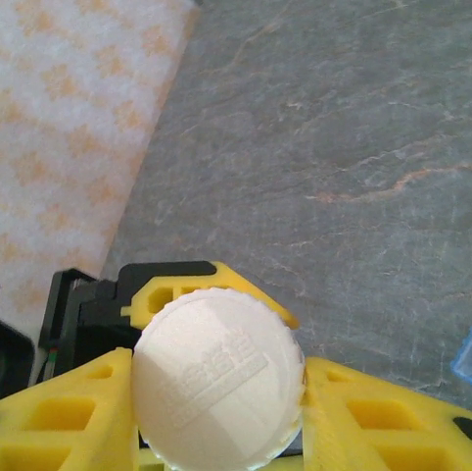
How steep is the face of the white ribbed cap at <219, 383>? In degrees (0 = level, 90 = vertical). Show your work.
Normal (right, down, forward): (-0.07, -0.25, -0.97)
Up: (-0.67, -0.21, -0.71)
Result: 38 degrees

